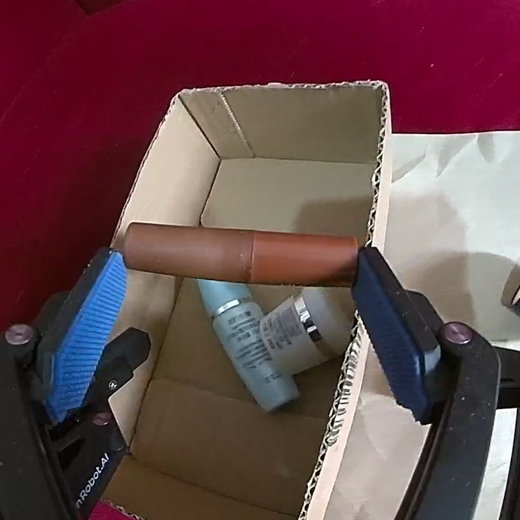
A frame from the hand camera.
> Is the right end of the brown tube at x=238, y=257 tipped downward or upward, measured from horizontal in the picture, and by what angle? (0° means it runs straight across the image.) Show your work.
Ends: right x=363, y=264; left x=114, y=243
Result: down by 5°
